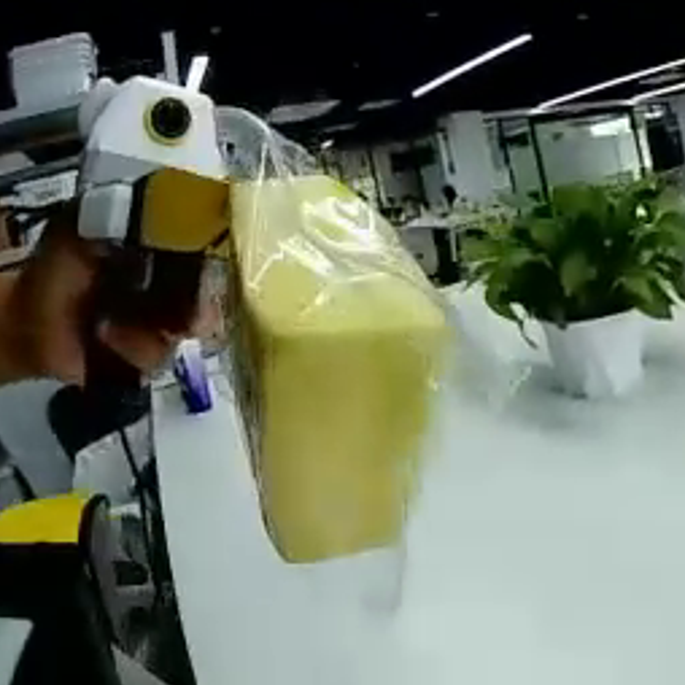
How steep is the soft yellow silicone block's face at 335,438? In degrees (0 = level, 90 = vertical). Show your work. Normal (right, down, forward): x=0.04, y=0.61, z=-0.79
Up: x=-0.24, y=-0.95, z=-0.22
Result: 66°.
